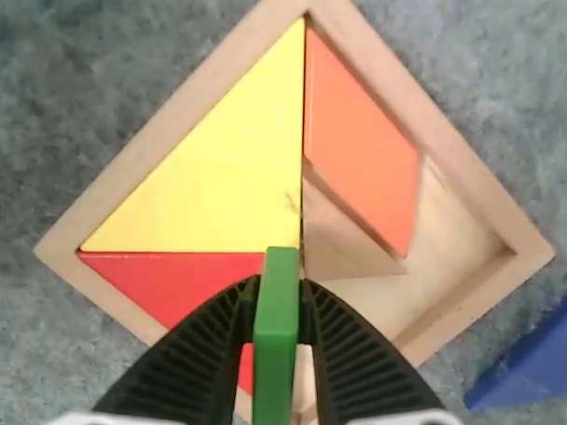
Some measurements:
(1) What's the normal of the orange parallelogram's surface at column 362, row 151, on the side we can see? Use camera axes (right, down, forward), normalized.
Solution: x=0.09, y=0.25, z=-0.96
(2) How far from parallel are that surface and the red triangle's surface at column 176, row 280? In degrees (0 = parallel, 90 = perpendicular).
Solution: 3°
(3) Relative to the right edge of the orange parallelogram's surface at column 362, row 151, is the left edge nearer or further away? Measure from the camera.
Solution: nearer
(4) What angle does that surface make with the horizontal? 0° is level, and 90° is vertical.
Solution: 4°
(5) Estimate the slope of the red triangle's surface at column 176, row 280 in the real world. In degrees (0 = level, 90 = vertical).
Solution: 4°
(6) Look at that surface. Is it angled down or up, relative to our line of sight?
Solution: down
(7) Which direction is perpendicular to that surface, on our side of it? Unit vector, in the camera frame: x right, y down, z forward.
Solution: x=0.05, y=0.29, z=-0.95
